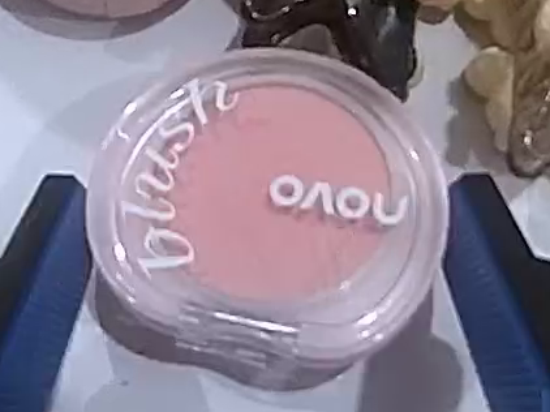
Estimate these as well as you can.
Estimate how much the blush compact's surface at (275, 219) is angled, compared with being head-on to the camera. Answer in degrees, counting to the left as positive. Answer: -1
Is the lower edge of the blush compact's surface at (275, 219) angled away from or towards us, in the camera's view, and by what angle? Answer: 20° towards.
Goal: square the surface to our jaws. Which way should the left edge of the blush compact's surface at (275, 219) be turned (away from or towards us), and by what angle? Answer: Turn it 1° towards us.
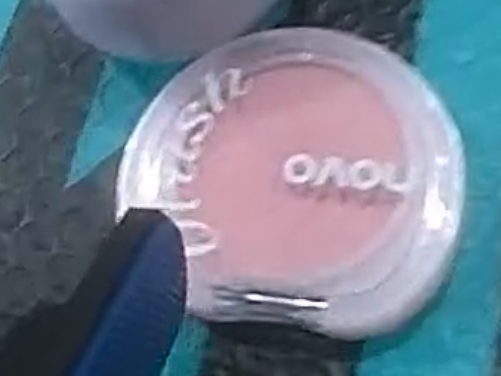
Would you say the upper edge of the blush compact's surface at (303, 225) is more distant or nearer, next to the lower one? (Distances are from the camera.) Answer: More distant.
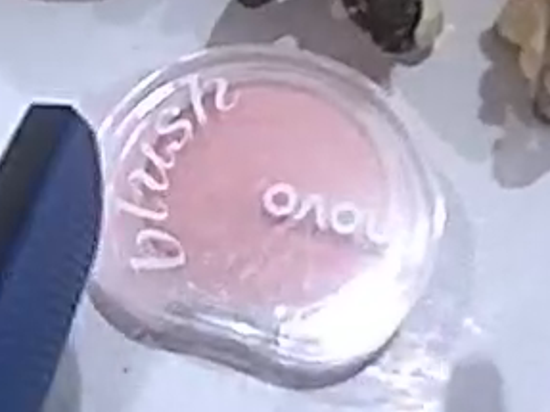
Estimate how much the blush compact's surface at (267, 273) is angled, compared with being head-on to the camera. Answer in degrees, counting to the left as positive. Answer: -2
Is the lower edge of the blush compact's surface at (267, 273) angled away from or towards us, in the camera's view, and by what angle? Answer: 7° towards.
